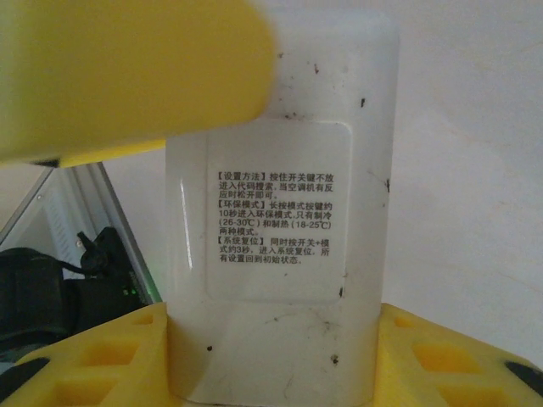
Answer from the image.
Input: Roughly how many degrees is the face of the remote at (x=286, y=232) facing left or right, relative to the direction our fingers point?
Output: Left by 2°.
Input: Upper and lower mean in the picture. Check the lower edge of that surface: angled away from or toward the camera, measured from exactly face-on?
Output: Away from the camera.
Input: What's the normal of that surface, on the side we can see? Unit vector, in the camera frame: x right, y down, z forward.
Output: (-0.03, 0.09, -1.00)
